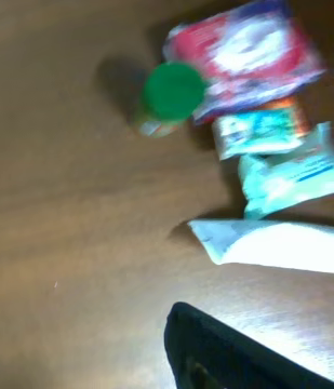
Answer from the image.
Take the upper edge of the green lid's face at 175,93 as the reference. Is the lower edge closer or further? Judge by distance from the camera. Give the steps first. Normal (right, down, forward): (0.29, -0.17, -0.94)
Result: closer
